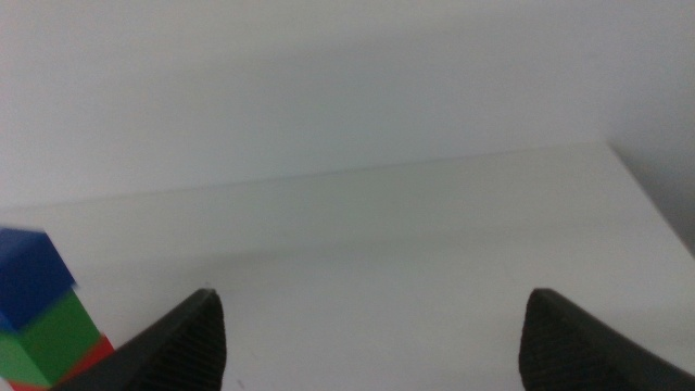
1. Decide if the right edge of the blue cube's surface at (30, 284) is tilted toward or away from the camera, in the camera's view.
Away.
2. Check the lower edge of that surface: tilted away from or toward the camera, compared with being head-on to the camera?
Away.
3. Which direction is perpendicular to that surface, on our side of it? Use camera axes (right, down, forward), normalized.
(0.92, 0.09, -0.39)
